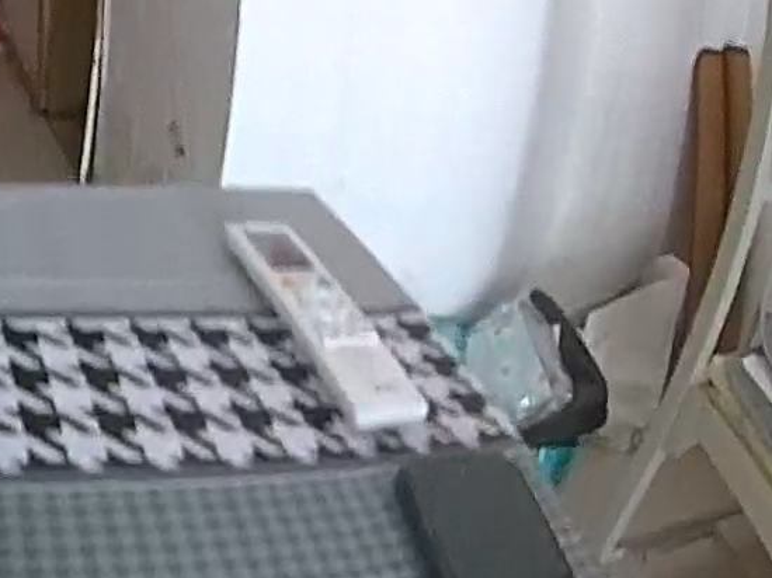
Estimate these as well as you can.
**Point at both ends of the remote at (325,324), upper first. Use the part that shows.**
(235,214) and (407,440)

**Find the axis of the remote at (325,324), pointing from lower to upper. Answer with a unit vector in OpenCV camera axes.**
(-0.53, -0.51, 0.67)

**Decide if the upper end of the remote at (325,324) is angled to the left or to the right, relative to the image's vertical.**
Left.

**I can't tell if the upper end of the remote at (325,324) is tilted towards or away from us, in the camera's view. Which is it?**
Away.

